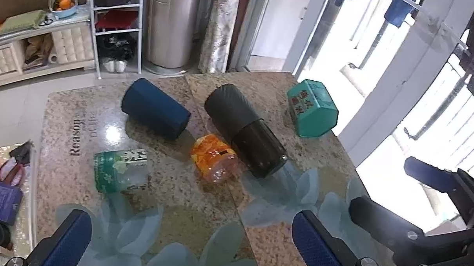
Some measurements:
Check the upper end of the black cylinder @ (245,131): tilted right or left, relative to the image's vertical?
left
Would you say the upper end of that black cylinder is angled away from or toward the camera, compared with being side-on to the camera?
away
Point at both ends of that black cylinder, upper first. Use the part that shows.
(214,90) and (274,172)
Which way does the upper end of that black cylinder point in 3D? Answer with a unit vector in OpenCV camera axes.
(-0.56, -0.79, 0.27)
